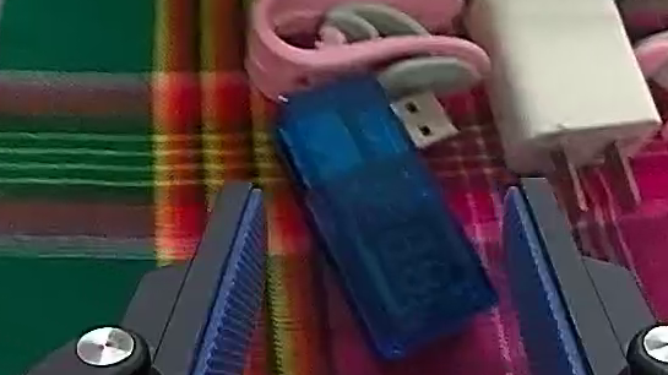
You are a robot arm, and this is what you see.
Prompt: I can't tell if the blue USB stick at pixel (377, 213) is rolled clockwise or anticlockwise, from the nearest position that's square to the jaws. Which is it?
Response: anticlockwise

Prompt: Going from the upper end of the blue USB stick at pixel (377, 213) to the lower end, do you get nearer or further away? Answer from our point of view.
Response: nearer

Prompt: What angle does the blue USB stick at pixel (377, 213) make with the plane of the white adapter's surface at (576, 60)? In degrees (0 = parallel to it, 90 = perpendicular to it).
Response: 0 degrees

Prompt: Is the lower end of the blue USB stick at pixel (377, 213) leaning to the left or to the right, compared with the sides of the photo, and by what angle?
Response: right by 27 degrees

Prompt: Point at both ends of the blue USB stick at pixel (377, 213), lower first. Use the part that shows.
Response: (442, 338) and (314, 85)

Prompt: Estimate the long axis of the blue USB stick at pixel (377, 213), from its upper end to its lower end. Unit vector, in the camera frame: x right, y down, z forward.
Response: (0.41, 0.86, -0.29)

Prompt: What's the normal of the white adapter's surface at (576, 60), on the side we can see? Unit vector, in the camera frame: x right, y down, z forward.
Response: (0.14, -0.37, -0.92)

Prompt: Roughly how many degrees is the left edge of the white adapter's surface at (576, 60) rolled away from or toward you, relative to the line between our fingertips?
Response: toward by 10 degrees

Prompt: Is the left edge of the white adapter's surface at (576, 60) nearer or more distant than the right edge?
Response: nearer

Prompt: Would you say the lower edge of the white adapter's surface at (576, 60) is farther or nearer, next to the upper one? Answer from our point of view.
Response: nearer

